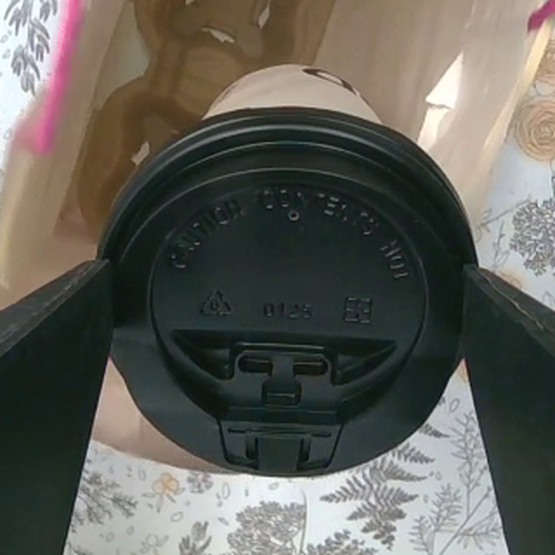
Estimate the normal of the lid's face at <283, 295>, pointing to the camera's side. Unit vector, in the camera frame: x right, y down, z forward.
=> [-0.03, 0.52, -0.85]
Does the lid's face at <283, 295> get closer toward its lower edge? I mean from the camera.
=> no
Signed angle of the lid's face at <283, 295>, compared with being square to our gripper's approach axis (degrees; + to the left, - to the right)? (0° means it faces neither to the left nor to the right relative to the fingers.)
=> 0
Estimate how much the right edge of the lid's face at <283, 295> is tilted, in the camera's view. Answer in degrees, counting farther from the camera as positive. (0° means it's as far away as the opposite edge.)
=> -1
